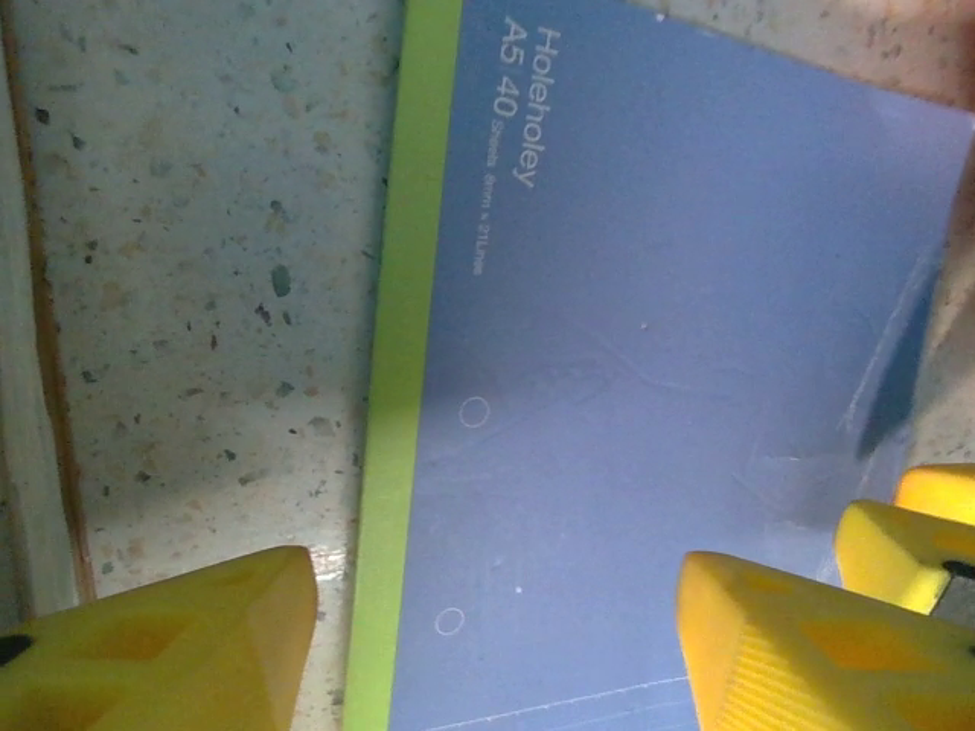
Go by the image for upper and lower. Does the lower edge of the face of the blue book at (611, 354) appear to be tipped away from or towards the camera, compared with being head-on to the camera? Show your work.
Normal (right, down, forward): [0.36, 0.21, -0.91]
Result: away

